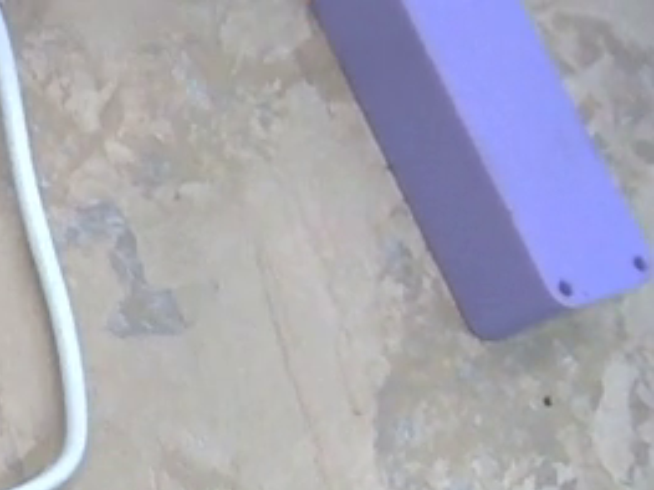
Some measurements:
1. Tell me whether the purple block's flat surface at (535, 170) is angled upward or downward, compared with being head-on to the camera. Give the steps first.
Normal (right, down, forward): (0.62, -0.43, -0.65)
Result: Upward
